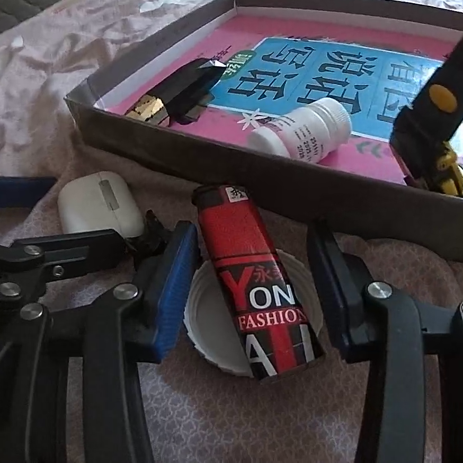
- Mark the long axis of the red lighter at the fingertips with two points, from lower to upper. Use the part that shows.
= (294,372) and (217,181)
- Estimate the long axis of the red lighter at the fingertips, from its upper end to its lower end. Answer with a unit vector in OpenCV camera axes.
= [0.28, 0.77, -0.57]
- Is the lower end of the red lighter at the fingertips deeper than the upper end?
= no
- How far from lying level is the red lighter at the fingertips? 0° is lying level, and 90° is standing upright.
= 1 degree
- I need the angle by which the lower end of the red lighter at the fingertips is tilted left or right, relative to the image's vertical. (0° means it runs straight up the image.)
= right by 22 degrees
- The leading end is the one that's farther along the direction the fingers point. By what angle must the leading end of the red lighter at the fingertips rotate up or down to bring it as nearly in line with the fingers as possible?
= turn it down by 25 degrees
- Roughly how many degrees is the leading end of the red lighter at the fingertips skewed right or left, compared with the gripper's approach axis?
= left by 21 degrees
